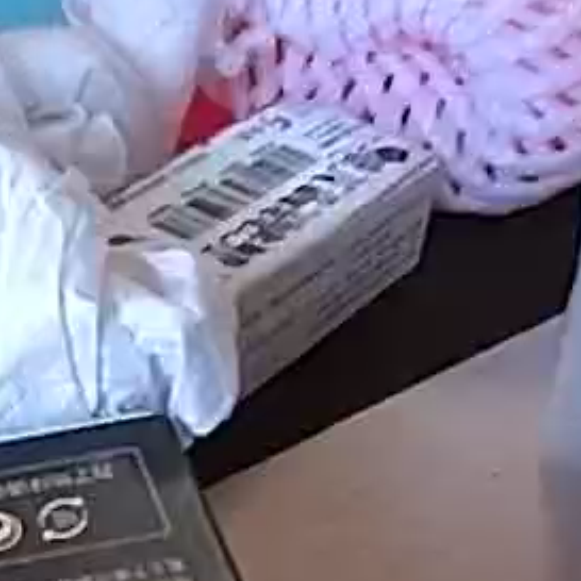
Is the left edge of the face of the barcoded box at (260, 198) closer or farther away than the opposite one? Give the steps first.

Normal (right, down, forward): (0.12, -0.82, -0.56)
Result: closer

